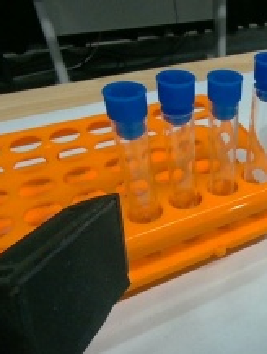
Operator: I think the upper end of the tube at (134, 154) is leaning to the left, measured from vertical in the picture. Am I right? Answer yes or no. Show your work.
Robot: Ends: upper (123, 81); lower (145, 223)
Result: Yes
